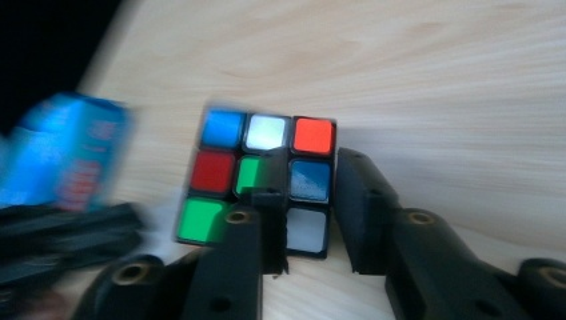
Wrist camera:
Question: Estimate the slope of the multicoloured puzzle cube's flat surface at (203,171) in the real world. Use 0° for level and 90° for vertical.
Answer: 22°

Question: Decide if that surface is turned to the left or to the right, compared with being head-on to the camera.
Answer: Left

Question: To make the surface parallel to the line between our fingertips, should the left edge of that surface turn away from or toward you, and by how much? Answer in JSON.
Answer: {"turn": "toward", "degrees": 14}

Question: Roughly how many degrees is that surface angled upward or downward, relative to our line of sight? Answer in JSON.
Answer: {"direction": "up", "degrees": 21}

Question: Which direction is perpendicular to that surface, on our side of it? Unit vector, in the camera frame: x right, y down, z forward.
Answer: x=-0.23, y=-0.36, z=-0.91

